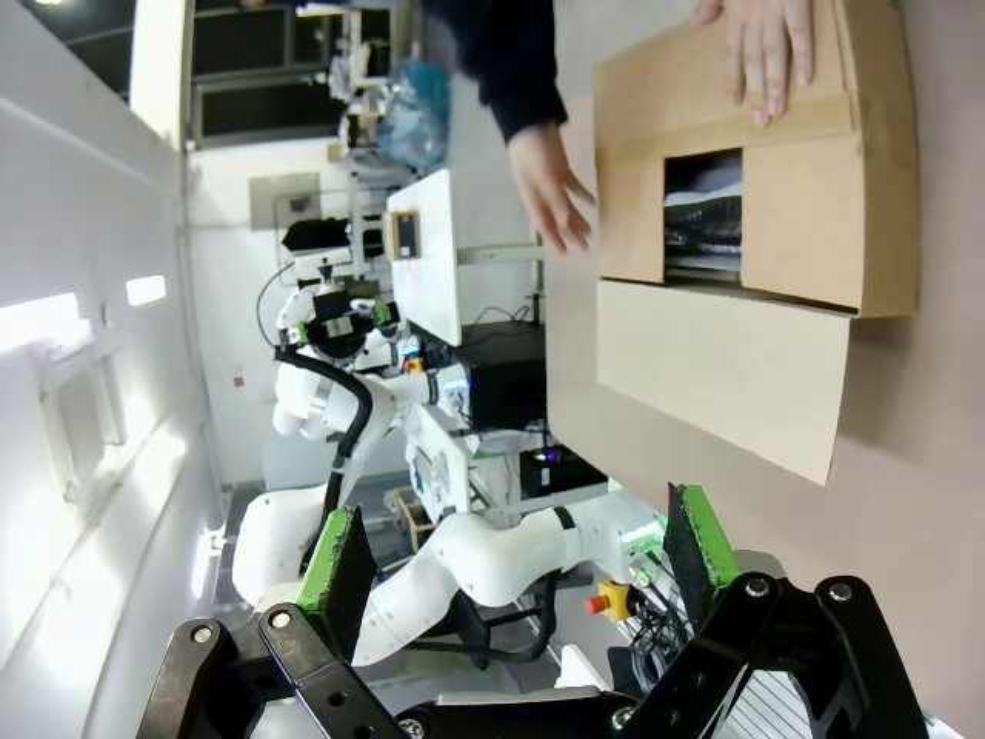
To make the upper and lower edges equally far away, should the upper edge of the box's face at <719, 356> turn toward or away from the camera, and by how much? turn it away from the camera by 9°
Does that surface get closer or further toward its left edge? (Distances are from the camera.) further
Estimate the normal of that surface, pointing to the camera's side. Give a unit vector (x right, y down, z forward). [-0.95, 0.12, -0.30]
